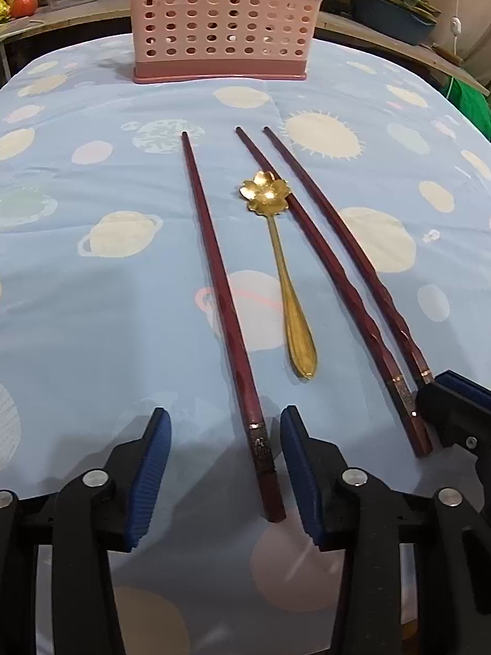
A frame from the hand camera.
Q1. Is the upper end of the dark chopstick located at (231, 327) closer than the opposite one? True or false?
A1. false

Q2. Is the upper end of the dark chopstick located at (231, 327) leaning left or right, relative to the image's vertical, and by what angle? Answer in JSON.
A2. {"direction": "left", "degrees": 14}

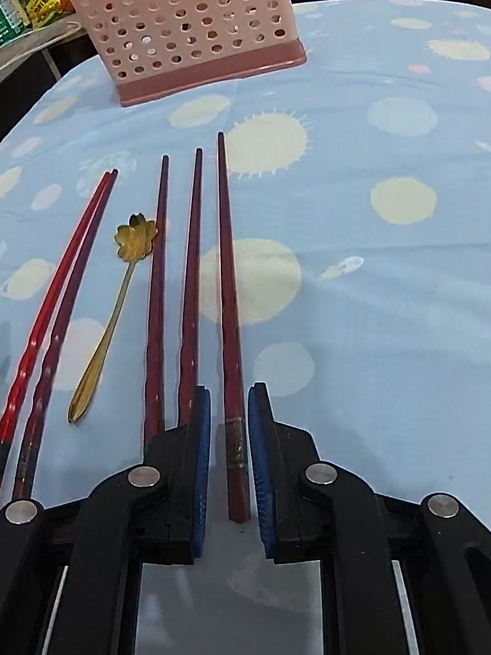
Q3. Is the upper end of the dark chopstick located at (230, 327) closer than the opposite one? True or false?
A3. false

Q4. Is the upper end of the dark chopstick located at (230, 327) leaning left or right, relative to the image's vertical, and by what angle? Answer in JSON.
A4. {"direction": "left", "degrees": 3}

